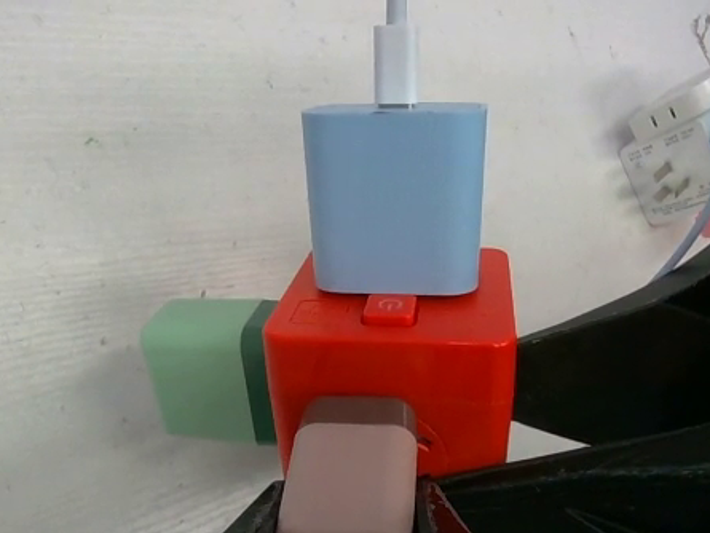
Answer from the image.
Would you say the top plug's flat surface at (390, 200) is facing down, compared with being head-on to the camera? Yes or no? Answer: yes
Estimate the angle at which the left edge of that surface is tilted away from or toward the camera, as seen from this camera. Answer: away by 6 degrees
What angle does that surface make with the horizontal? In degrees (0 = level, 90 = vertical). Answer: 52 degrees
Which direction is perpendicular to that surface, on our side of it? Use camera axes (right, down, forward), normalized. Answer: x=-0.15, y=0.35, z=-0.93
